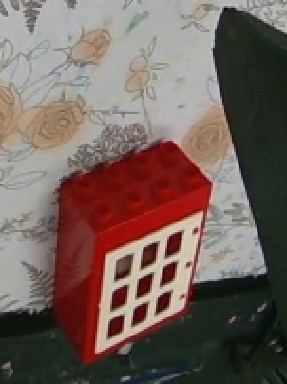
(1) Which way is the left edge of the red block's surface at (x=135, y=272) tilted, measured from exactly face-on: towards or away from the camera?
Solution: towards the camera
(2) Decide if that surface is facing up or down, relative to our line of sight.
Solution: down
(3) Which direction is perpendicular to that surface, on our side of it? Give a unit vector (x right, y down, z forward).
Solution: [0.55, 0.65, -0.53]
